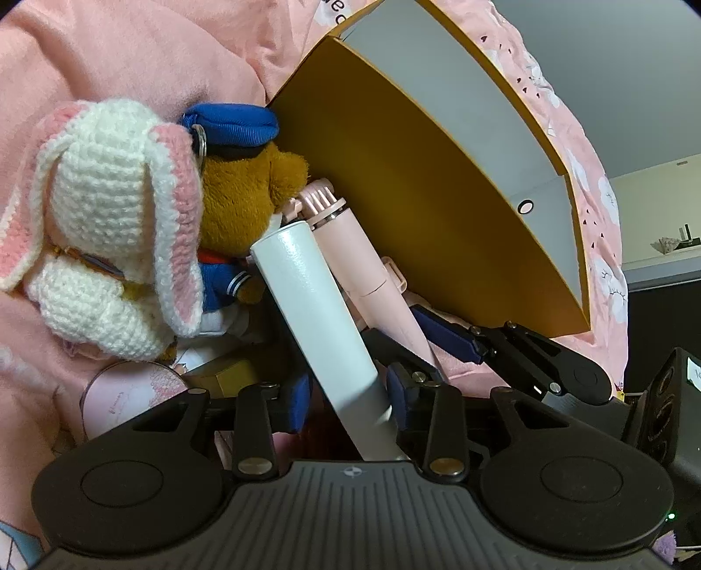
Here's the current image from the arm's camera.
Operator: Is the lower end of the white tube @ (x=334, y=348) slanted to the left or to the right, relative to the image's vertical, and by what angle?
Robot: 26° to the right
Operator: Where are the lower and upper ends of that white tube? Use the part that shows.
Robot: (x=392, y=464) and (x=279, y=229)
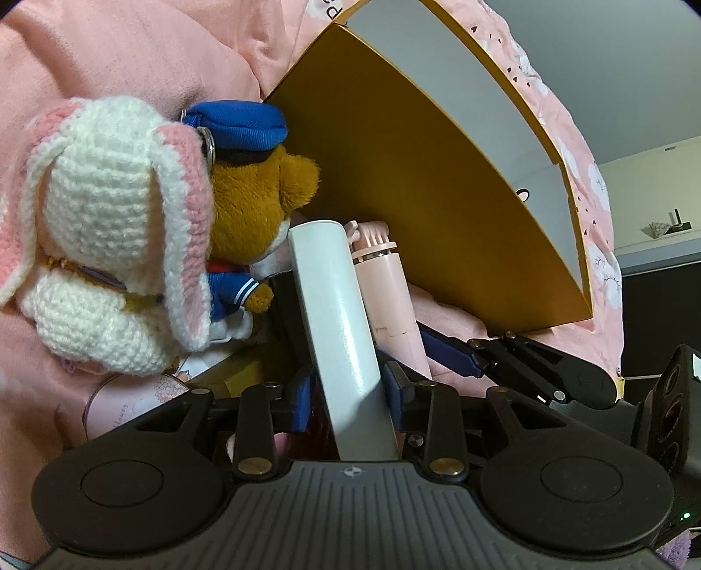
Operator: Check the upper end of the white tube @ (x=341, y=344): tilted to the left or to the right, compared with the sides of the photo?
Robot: to the left
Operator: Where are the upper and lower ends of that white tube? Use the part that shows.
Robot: (x=315, y=220) and (x=369, y=466)
